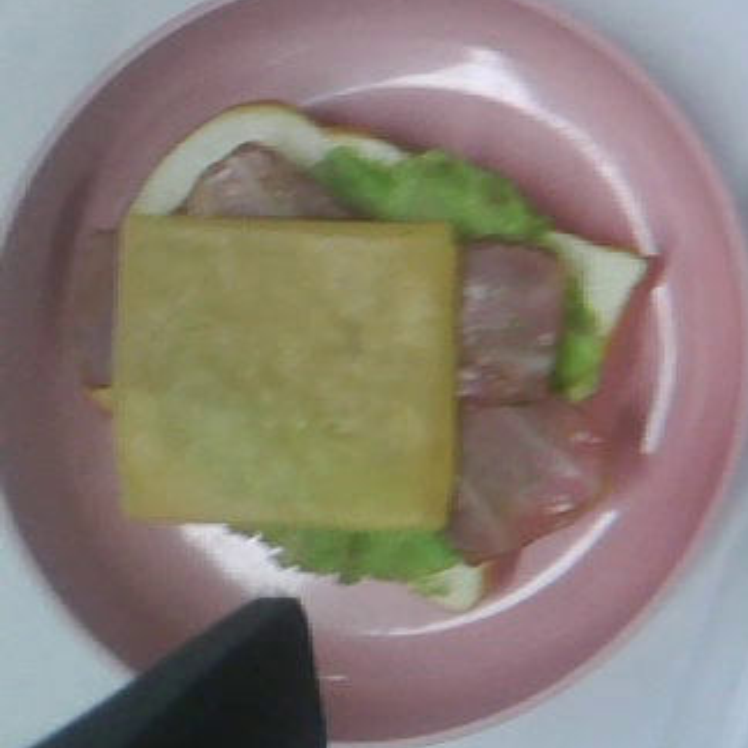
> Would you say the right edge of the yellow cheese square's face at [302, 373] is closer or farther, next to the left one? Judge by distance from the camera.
closer
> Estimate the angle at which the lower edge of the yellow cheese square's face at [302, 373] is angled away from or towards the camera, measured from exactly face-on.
away from the camera by 6 degrees
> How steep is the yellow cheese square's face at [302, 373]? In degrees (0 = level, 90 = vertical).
6 degrees
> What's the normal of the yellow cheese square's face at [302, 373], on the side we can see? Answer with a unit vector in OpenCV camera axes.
(-0.23, 0.10, -0.97)
